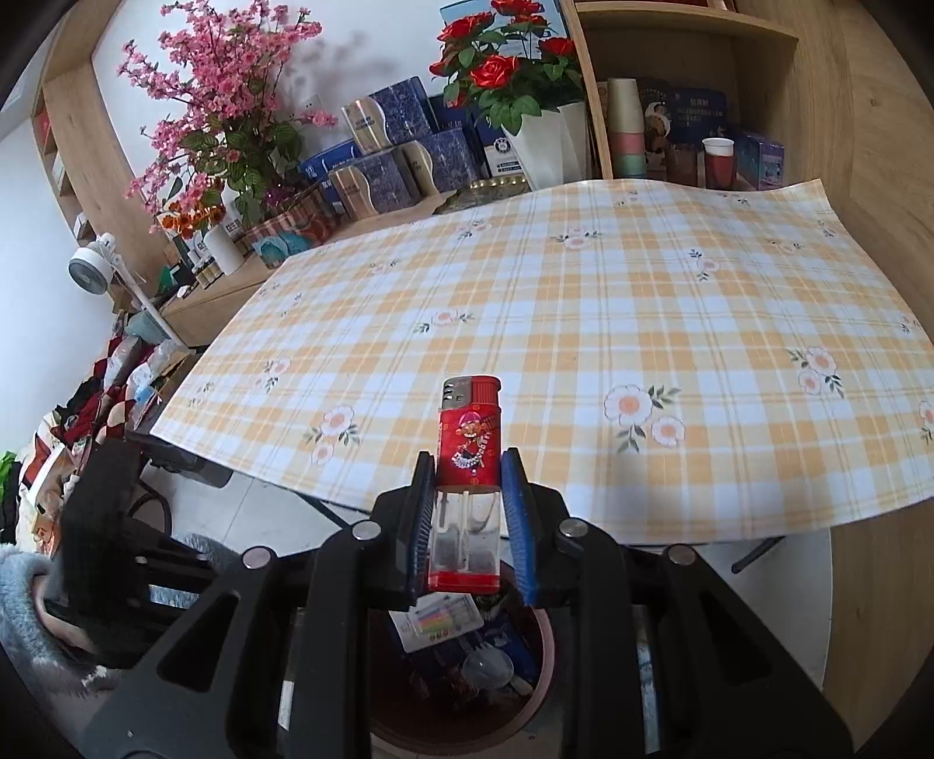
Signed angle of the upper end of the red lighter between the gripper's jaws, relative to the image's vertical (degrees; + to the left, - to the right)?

-4

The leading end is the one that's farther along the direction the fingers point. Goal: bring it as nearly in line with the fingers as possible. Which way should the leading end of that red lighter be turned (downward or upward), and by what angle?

turn it 48 degrees down

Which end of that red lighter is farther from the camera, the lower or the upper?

upper

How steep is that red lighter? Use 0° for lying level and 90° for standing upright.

15 degrees

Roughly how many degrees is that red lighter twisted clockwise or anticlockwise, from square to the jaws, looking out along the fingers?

4 degrees clockwise

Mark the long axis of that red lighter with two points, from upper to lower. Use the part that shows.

(474, 375) and (461, 592)

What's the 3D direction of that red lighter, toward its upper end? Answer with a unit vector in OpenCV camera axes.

(0.06, -0.89, 0.44)

